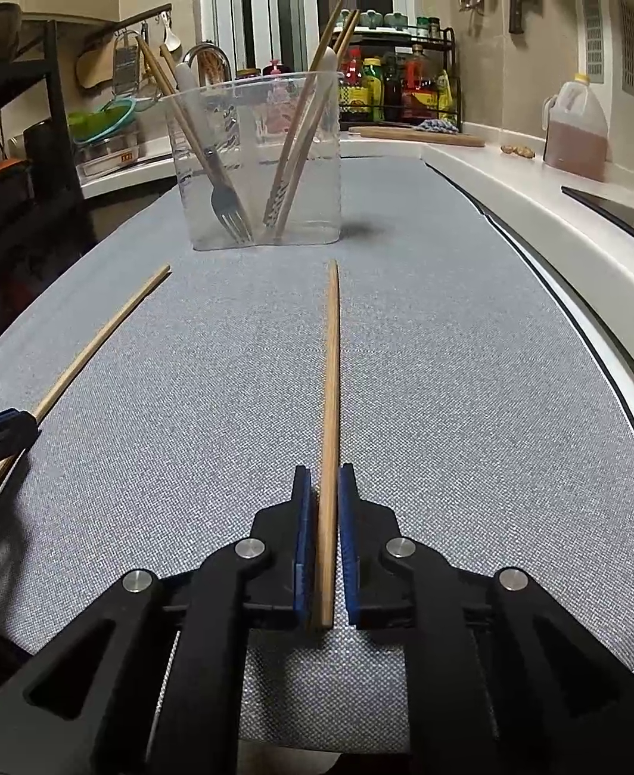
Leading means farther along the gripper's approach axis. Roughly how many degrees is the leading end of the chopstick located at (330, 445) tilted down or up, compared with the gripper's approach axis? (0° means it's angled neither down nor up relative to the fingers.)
up by 28°
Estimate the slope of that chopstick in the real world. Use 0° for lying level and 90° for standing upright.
1°
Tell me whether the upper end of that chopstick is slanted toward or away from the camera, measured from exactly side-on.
away
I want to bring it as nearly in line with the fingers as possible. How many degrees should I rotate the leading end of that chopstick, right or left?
turn it left by 3°
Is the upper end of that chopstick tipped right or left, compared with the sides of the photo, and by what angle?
right by 2°
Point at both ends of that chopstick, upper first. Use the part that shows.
(335, 261) and (323, 628)
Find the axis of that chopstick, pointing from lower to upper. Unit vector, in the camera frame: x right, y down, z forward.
x=0.05, y=-0.67, z=0.74
